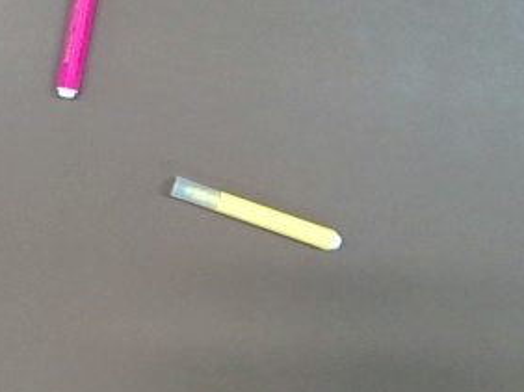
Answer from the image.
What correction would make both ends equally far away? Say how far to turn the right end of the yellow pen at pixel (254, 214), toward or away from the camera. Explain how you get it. Ends: right (341, 244); left (172, 185)
Axis, left to right (right, down, forward): x=0.91, y=0.33, z=0.26
Result: turn it 15° toward the camera
